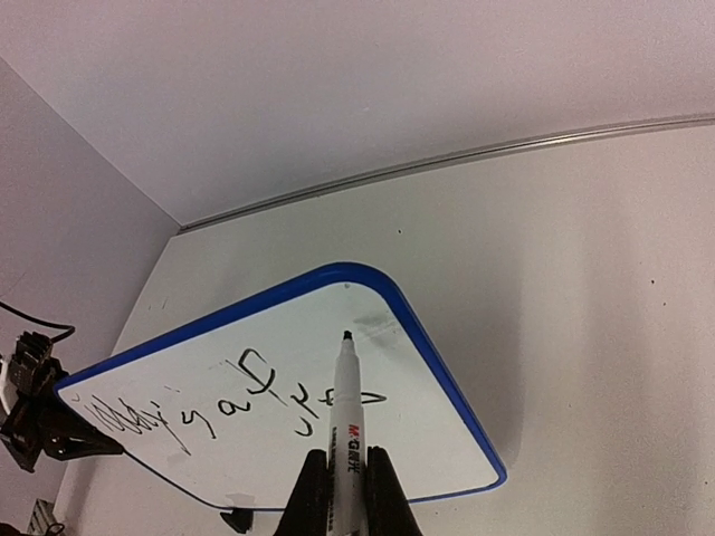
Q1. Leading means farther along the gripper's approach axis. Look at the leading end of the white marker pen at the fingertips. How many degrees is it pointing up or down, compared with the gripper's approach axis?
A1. 3 deg down.

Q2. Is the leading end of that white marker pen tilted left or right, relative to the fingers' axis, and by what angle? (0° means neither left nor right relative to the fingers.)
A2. 0 deg.

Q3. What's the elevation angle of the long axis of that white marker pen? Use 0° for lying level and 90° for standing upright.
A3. 22 deg.

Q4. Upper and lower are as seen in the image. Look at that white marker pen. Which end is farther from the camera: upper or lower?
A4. Upper.

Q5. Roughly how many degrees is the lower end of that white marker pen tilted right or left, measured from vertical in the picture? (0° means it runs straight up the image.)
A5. 0 deg.

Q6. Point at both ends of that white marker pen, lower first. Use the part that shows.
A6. [347, 535] and [347, 332]

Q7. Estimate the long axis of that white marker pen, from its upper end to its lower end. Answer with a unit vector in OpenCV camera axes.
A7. (0.02, 0.39, -0.92)

